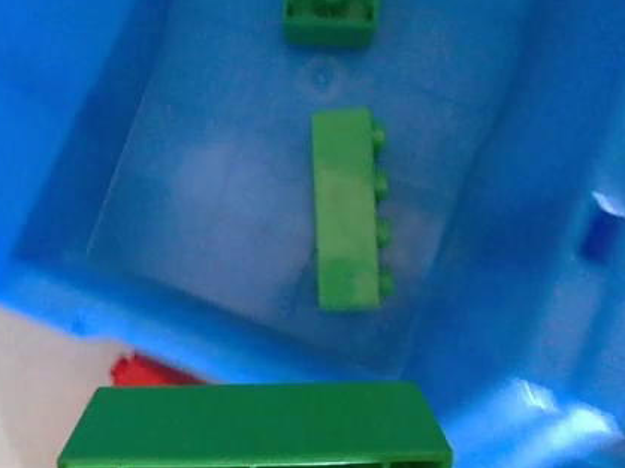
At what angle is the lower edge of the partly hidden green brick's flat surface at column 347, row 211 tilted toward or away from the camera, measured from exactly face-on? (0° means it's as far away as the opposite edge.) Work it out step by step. Normal (right, down, forward): (-0.07, -0.09, -0.99)
Result: Toward by 7 degrees
